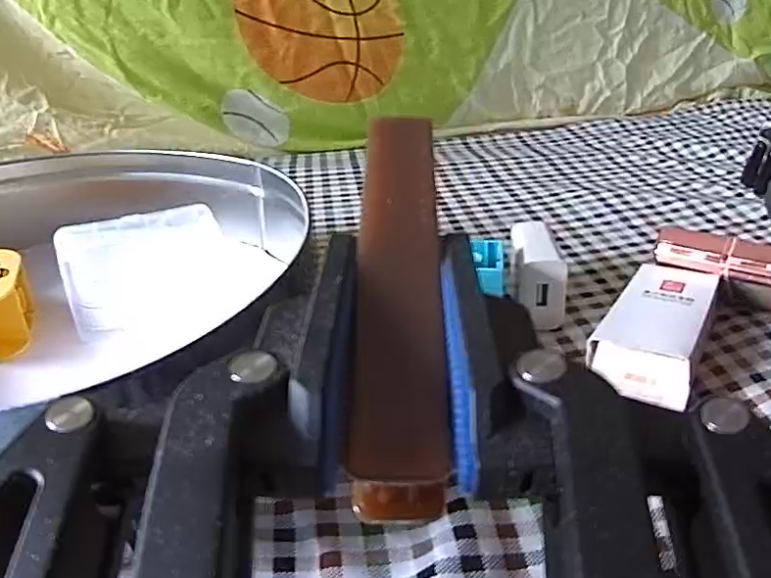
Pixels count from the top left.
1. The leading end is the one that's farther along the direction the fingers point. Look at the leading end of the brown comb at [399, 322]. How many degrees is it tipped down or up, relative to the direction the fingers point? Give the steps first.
Ends: upper [401, 118]; lower [397, 523]
Axis, lower to upper (right, down, forward): (0.02, -0.82, 0.57)
Fingers: (0.01, -0.55, 0.84)
Result: 22° up.
